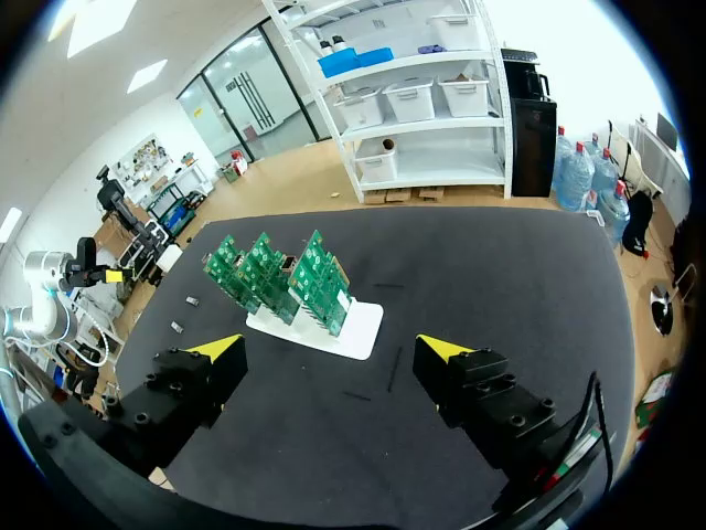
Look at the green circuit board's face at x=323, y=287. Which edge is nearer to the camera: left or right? the left edge
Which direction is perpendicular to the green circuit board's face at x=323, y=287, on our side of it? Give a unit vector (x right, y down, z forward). [0.90, 0.06, -0.43]
